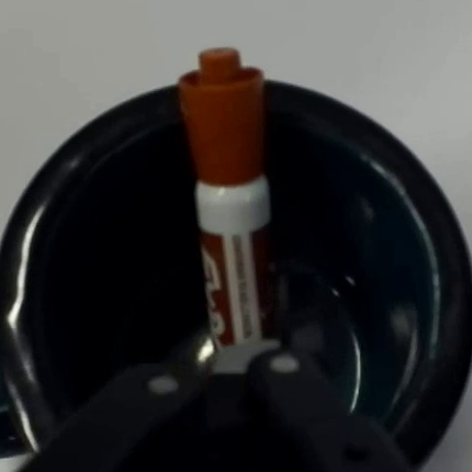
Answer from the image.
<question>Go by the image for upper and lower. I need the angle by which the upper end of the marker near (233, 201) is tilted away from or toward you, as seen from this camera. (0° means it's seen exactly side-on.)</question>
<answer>toward me by 23 degrees</answer>
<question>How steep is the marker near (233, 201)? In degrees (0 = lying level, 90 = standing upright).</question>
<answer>46 degrees</answer>
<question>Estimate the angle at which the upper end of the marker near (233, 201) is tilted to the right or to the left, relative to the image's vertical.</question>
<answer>to the left by 4 degrees</answer>
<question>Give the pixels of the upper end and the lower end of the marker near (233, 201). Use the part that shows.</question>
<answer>(222, 48) and (243, 351)</answer>
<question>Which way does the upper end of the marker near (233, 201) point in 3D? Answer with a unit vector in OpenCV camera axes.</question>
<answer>(-0.06, -0.91, -0.42)</answer>
